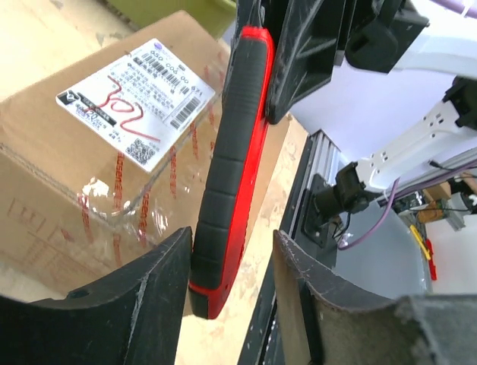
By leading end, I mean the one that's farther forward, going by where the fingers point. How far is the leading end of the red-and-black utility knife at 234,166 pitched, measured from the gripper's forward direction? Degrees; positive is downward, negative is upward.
-44

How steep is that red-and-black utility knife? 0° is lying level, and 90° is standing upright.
34°

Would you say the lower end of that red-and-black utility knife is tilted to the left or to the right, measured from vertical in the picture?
to the left

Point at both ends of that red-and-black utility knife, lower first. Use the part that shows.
204,318 and 265,6

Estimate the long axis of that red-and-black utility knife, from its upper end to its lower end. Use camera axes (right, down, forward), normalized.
[-0.19, 0.98, 0.02]

